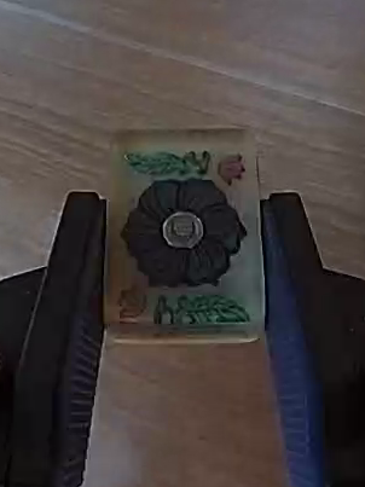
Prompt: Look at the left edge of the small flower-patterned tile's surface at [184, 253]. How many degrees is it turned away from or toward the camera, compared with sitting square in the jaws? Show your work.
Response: Normal (right, down, forward): (-0.10, -0.26, -0.96)
Line between the fingertips: (1.00, 0.00, 0.01)
Result: 7 deg away from the camera

